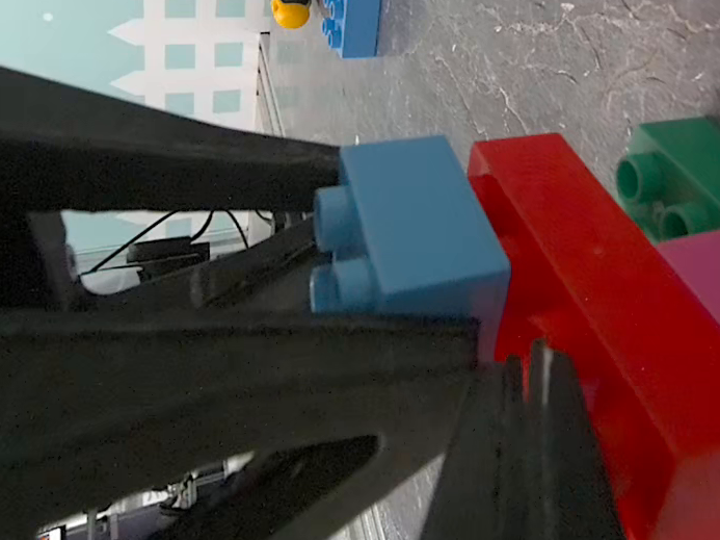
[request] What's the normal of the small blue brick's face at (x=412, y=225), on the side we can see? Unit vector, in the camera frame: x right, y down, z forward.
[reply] x=-0.07, y=-0.65, z=-0.75
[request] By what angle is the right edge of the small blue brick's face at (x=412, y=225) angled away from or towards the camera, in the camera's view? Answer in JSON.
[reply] {"direction": "towards", "degrees": 2}
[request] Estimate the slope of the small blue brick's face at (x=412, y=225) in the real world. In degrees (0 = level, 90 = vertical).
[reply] 80 degrees
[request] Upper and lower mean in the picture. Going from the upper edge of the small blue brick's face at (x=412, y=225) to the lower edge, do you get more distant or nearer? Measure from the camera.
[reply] nearer
